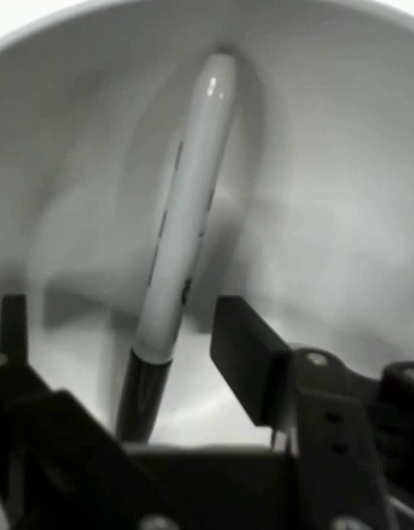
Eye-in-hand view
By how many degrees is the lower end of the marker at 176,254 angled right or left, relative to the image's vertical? 14 degrees left.
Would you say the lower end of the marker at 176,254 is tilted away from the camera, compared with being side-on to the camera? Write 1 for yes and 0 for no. 1
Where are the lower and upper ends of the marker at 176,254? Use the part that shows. 129,443 and 225,53
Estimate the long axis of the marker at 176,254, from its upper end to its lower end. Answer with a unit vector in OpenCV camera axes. [-0.23, 0.89, 0.39]
